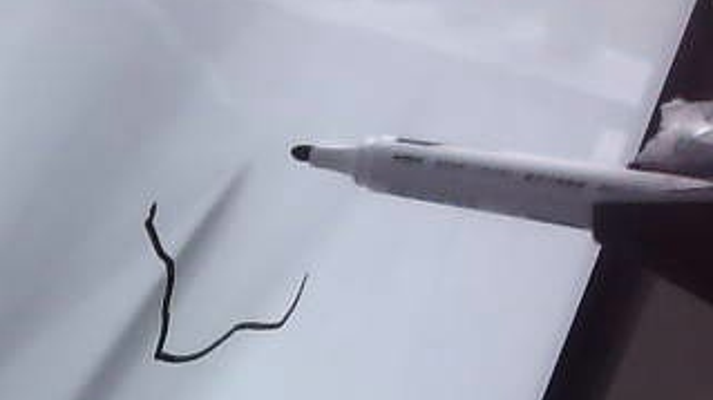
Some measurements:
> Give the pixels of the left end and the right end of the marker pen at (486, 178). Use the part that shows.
(290, 155) and (706, 205)
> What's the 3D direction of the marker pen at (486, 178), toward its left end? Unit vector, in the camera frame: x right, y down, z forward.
(-0.88, -0.17, 0.44)
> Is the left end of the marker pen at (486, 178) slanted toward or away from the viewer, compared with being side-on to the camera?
away
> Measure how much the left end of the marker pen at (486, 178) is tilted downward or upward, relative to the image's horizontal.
up by 7°
